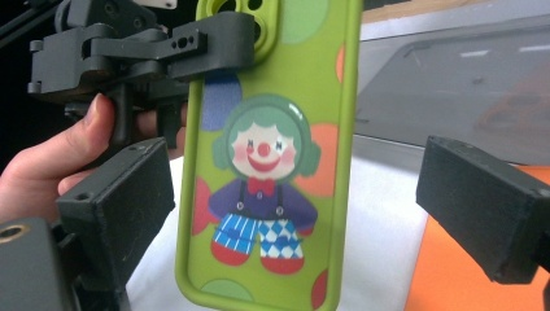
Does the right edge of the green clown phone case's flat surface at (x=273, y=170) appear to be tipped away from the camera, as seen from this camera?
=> Nope.
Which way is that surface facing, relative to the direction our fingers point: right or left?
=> Left.
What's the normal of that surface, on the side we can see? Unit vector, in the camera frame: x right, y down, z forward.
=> x=-0.28, y=-0.02, z=-0.96
